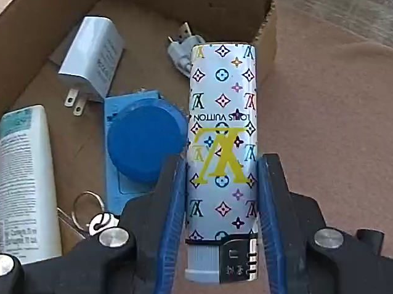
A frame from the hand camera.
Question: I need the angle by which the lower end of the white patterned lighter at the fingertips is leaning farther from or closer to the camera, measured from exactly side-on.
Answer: 7° closer

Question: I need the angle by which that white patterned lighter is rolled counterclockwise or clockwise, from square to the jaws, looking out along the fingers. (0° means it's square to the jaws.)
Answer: 1° CCW

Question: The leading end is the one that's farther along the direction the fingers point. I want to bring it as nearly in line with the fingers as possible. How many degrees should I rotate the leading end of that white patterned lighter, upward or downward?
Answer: turn it 55° down

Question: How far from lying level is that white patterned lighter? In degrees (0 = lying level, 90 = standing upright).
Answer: 12°

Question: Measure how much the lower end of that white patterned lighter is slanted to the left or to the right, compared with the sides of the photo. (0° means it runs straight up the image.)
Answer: 1° right

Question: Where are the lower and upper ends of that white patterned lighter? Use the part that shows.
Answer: (224,283) and (221,43)

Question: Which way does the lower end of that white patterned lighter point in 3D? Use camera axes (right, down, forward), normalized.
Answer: [0.00, 0.99, -0.15]

